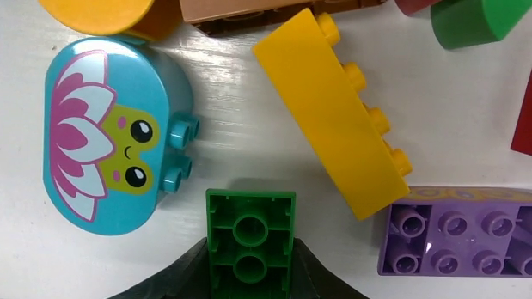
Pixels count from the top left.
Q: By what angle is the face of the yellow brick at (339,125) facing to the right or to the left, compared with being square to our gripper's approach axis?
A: 5° to the left
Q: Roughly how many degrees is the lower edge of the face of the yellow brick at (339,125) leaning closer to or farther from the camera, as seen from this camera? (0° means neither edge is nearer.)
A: 10° farther from the camera
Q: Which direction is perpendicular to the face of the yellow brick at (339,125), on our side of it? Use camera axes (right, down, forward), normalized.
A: x=-0.08, y=0.24, z=-0.97
